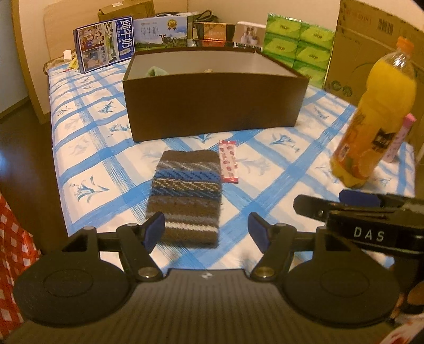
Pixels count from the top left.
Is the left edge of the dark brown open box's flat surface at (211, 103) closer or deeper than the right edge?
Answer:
closer
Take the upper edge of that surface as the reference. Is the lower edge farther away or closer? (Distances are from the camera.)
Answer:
farther away
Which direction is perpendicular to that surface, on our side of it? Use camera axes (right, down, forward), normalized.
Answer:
x=0.26, y=0.71, z=-0.65
